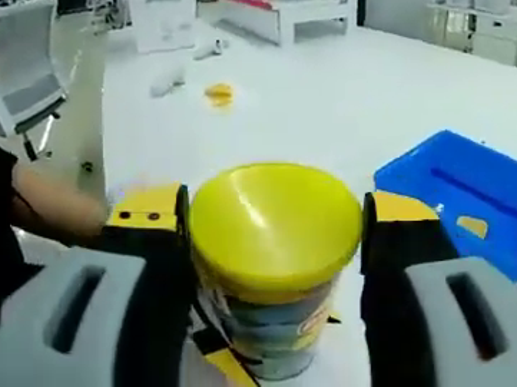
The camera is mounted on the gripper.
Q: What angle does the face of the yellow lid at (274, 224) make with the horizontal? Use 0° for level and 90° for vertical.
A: 7°.
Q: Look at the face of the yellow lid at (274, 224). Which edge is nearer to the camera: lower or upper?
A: The lower edge.
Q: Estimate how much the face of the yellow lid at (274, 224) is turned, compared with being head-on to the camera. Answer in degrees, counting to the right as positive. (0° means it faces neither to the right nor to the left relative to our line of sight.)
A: 2
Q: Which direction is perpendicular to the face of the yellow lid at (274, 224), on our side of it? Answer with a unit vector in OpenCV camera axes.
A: x=-0.01, y=-0.65, z=-0.76
